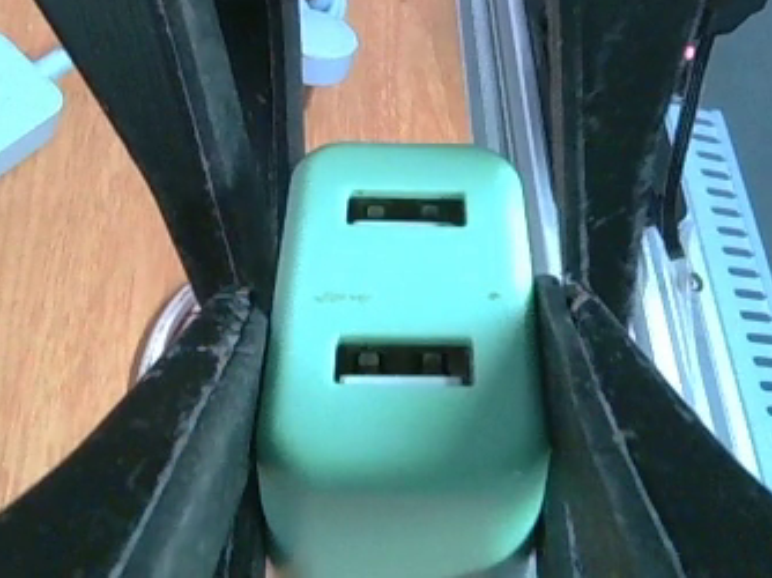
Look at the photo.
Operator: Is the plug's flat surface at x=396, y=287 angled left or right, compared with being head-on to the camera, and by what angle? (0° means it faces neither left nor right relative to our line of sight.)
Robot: 2 degrees right
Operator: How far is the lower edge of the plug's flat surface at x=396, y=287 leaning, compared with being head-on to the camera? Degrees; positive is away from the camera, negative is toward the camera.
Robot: -34
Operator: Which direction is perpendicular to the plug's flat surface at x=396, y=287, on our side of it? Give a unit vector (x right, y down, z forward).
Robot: (0.02, -0.55, -0.83)
